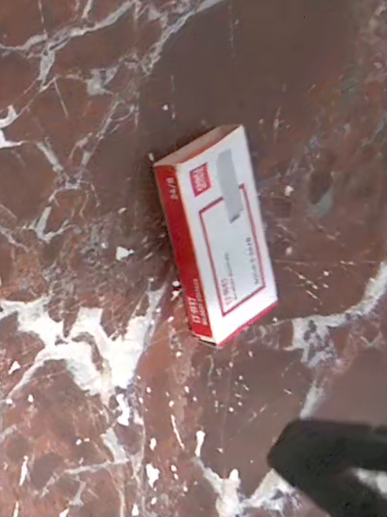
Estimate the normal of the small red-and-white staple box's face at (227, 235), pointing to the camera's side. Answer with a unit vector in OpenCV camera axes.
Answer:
[0.77, 0.09, -0.63]
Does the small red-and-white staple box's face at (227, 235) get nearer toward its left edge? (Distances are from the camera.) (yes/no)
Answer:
Yes
